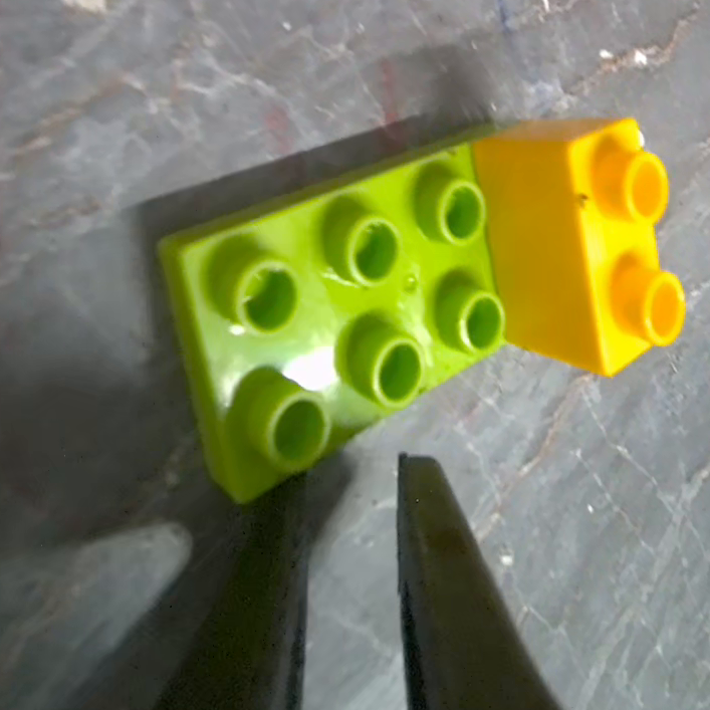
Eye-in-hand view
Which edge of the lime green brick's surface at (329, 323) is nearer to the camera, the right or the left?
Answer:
The left edge
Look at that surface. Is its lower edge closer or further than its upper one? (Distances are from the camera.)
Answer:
Further
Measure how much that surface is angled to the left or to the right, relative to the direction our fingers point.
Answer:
35° to the right
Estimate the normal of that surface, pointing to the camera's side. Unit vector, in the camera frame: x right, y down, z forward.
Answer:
x=0.54, y=0.24, z=-0.81
